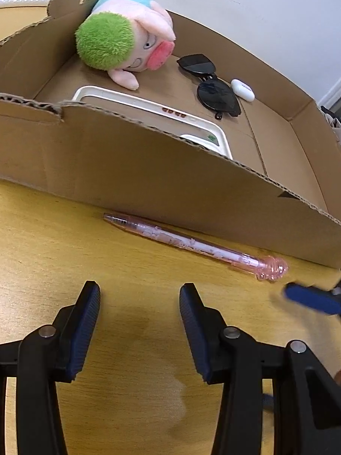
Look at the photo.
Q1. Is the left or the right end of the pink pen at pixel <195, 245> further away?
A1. Right

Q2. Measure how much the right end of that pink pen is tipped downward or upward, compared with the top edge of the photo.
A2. 18 degrees down

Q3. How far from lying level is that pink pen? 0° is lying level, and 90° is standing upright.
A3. 2 degrees

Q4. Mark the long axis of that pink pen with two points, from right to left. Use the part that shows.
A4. <285, 275> and <103, 215>

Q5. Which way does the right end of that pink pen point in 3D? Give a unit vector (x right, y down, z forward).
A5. [0.91, 0.31, 0.28]

